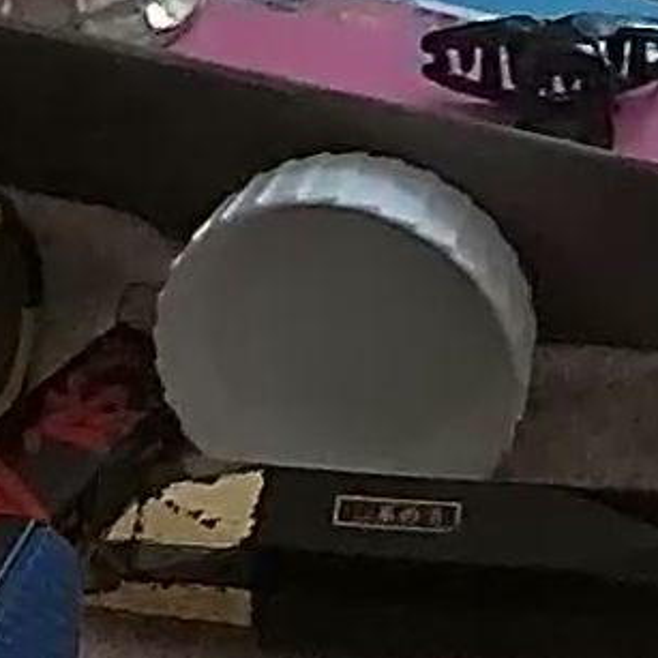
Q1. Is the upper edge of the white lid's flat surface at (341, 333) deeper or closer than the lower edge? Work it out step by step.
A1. Normal (right, down, forward): x=-0.22, y=0.43, z=-0.87
Result: closer

